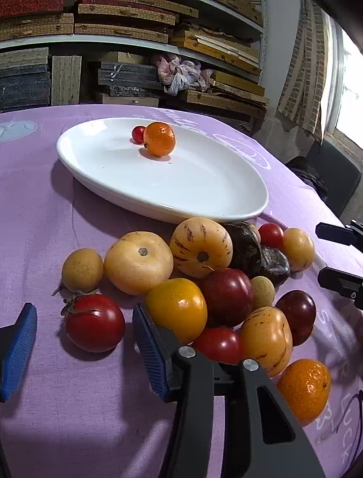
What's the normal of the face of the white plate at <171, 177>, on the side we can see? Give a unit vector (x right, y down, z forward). (0.31, -0.70, -0.65)
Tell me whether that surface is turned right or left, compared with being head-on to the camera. right
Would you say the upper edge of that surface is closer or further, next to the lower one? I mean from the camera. further
